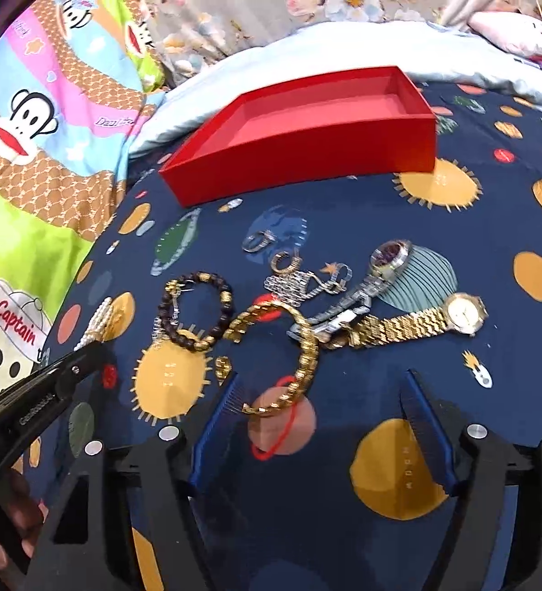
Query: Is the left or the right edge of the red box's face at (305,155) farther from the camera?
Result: Left.
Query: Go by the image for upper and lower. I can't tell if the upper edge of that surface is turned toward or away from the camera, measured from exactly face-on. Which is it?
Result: Toward.
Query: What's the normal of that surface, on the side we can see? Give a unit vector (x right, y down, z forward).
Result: (-0.17, 0.85, -0.50)
